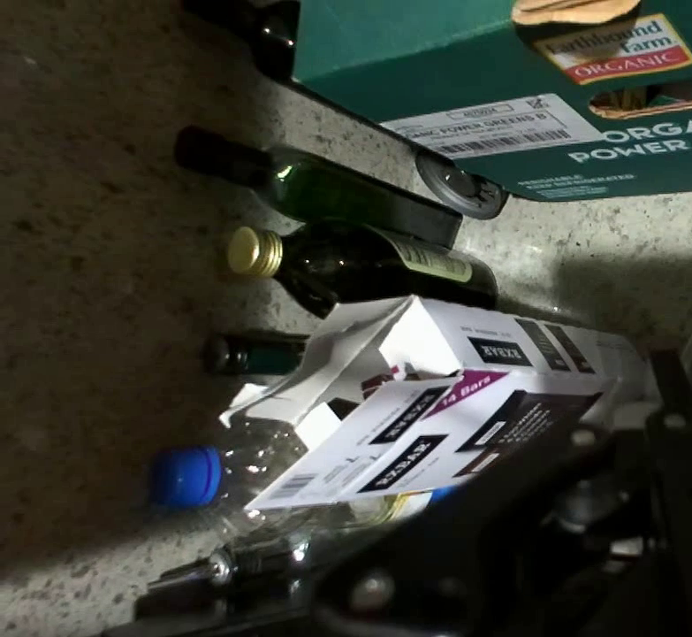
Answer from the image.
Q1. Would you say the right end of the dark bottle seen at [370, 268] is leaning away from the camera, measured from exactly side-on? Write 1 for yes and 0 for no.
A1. 1

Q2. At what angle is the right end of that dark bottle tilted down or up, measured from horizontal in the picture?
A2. Down by 5 degrees

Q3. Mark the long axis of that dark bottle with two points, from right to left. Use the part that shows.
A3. [498, 278] and [227, 256]

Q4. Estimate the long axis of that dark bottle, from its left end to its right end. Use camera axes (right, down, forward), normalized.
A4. (0.86, 0.01, 0.51)

